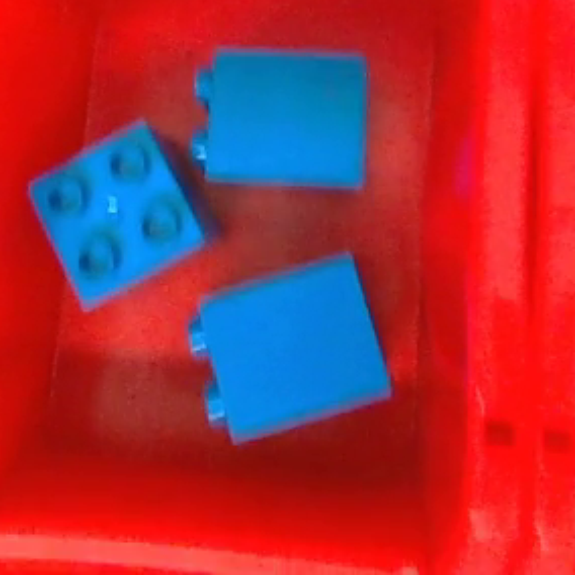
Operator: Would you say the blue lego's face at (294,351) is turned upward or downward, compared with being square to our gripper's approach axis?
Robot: Up
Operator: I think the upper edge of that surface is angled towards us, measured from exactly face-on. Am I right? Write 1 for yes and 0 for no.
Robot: 1
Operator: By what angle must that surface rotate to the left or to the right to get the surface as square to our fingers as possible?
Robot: Turn it right by 2°
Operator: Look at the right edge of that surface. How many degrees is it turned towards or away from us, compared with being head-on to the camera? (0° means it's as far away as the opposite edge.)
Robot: Towards by 3°
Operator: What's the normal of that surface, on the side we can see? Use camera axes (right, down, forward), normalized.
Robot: [-0.06, 0.07, -1.00]
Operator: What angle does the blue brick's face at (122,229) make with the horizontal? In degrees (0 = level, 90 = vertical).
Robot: 3°
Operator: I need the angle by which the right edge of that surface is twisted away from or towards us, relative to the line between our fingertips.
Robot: Away by 2°
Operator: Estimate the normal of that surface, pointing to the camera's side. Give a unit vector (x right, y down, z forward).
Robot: [-0.01, 0.08, -1.00]
